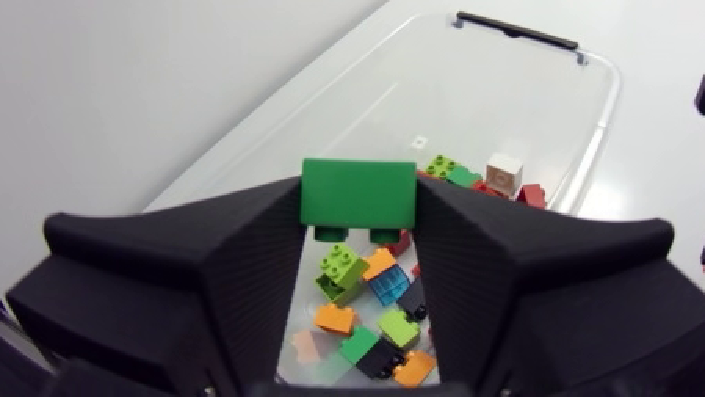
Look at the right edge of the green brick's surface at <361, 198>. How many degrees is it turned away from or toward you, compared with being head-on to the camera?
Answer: 2 degrees toward.
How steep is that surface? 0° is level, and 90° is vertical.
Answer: 38 degrees.
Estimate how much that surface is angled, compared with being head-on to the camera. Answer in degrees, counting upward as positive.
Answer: -4
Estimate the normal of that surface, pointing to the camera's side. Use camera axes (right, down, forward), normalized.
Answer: (-0.06, 0.06, -1.00)
